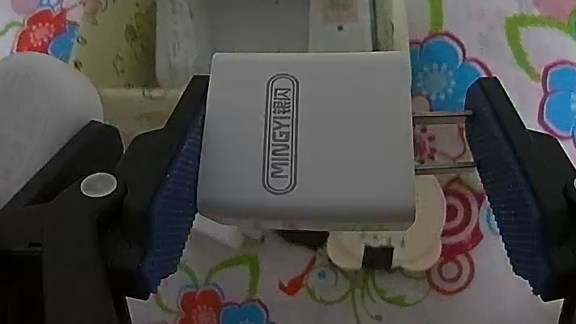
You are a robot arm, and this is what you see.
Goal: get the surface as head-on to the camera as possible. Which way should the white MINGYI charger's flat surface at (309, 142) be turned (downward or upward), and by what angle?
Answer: Turn it down by 16°.
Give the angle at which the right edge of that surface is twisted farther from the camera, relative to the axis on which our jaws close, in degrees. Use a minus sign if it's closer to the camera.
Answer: -4
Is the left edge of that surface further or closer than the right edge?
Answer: Further.
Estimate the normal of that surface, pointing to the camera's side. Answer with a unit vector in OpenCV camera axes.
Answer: [-0.17, -0.23, -0.96]
